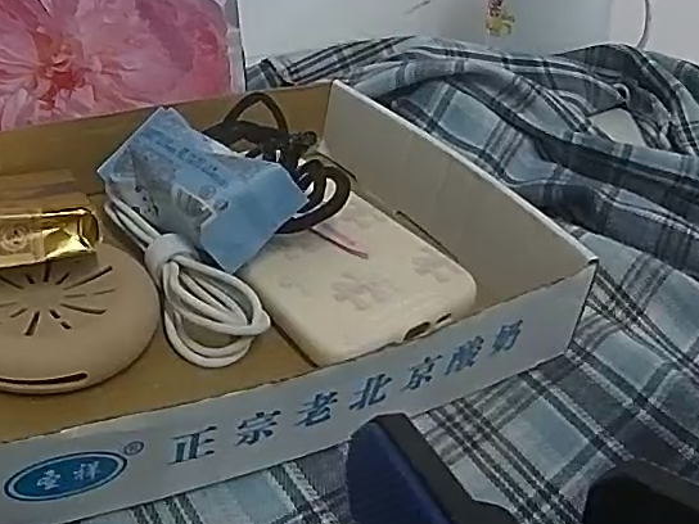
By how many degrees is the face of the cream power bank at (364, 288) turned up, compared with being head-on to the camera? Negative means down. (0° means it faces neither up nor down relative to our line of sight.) 53
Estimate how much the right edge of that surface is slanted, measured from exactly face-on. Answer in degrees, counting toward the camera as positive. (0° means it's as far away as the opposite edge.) -5
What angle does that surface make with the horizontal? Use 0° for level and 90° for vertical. 6°
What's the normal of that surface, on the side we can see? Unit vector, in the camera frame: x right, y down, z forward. x=0.04, y=-0.82, z=-0.58
